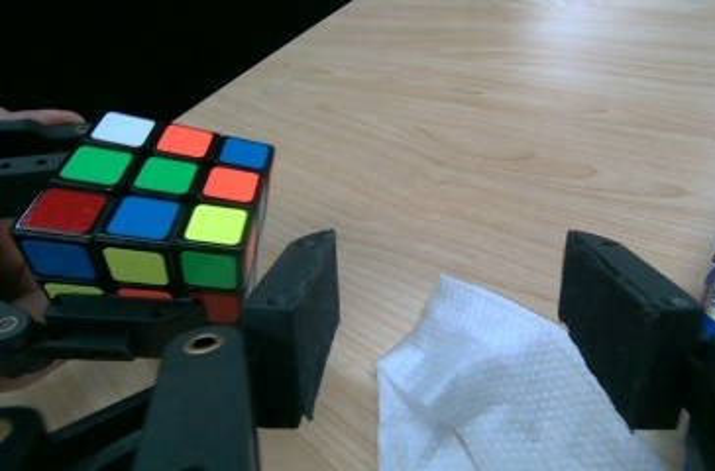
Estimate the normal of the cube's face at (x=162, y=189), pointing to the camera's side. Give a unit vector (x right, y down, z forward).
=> [0.15, -0.65, -0.75]
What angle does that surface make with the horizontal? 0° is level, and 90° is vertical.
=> 27 degrees
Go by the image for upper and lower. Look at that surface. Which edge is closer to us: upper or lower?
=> Lower
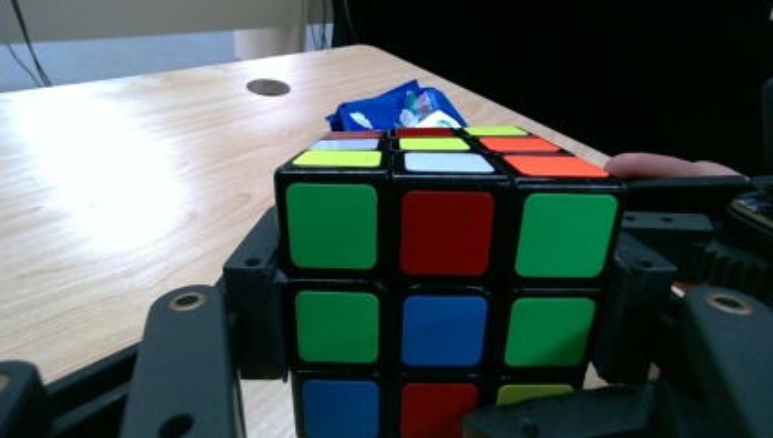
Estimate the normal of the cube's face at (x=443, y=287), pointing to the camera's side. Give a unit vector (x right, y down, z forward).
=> [-0.05, 0.28, -0.96]
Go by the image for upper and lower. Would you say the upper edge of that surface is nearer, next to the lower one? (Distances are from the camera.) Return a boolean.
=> True
